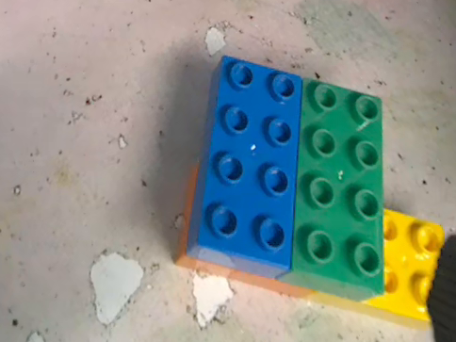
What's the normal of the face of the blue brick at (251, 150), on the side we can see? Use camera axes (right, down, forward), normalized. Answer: x=0.24, y=-0.24, z=-0.94
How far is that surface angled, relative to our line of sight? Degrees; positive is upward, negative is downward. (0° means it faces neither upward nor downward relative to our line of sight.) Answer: 16
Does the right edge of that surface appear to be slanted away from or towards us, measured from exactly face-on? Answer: away
